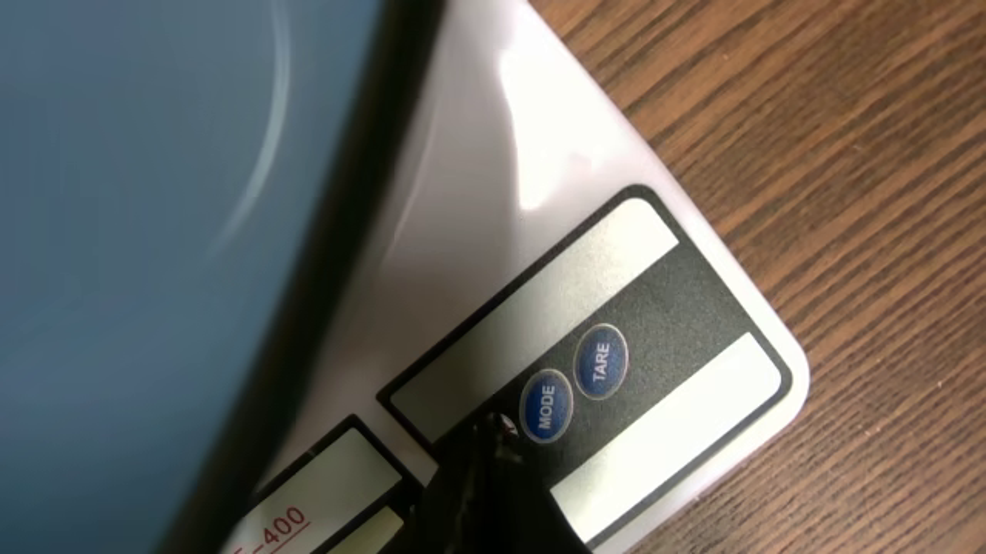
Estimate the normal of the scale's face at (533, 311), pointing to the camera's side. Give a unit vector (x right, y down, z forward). [0.03, 0.12, -0.99]
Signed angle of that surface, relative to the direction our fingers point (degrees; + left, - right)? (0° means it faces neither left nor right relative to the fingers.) -2
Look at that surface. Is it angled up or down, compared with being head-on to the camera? down
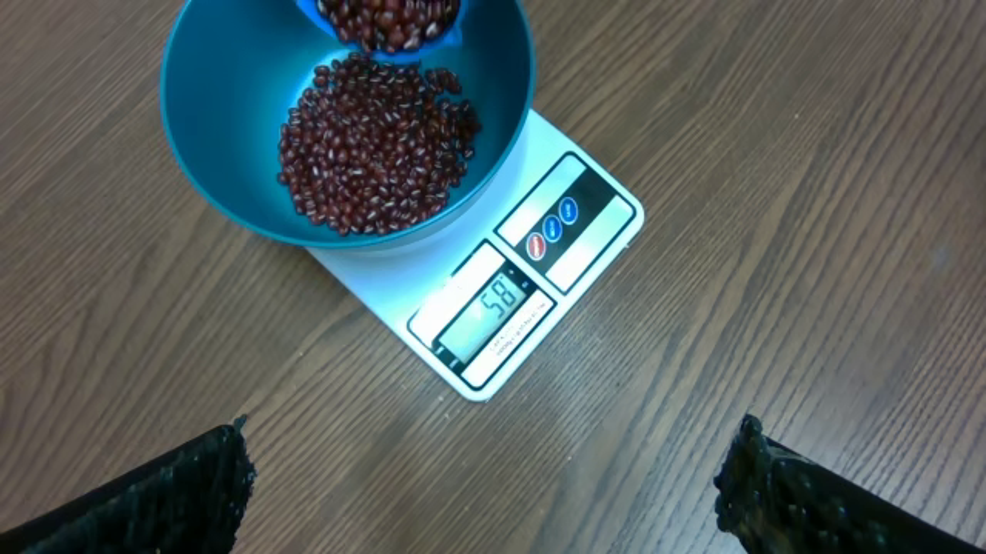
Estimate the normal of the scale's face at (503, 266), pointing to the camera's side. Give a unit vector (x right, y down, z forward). [0.04, -0.13, -0.99]
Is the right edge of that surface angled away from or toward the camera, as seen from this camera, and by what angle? away from the camera by 4°
